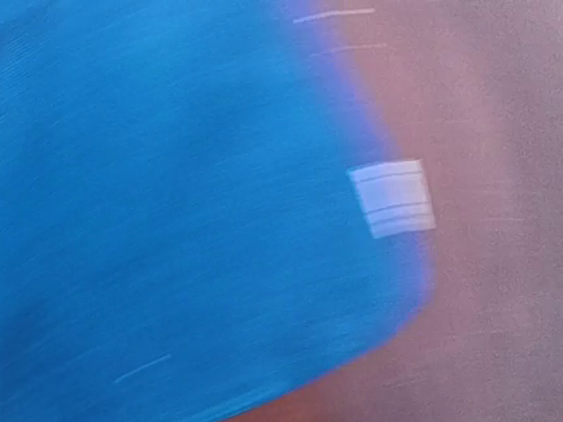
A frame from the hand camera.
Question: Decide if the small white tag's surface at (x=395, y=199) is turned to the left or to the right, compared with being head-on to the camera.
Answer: Right

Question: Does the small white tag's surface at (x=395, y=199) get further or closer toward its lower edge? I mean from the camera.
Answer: Further

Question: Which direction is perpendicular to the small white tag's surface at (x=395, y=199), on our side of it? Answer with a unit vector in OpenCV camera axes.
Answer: (0.21, 0.15, -0.97)

